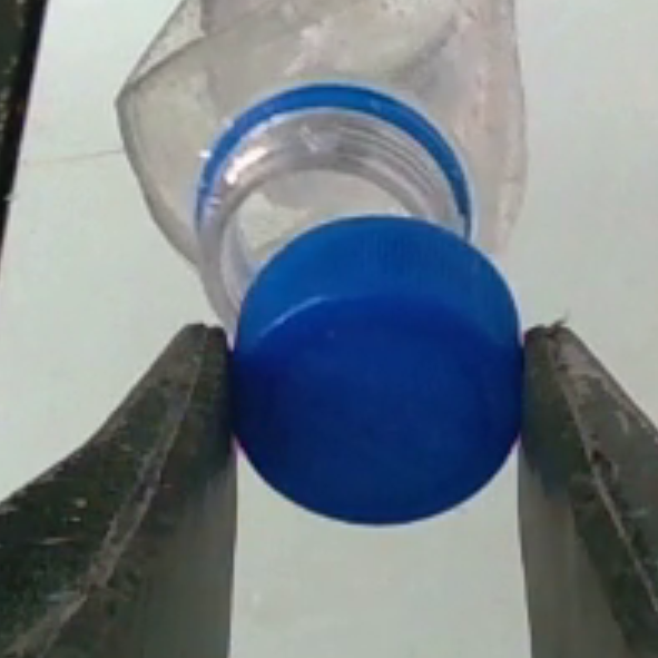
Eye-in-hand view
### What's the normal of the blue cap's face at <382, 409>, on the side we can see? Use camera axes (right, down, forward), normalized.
(-0.05, 0.47, -0.88)

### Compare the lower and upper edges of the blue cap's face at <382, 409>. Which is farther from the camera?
The lower edge

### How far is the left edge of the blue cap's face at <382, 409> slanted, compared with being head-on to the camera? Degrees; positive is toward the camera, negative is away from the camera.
-1

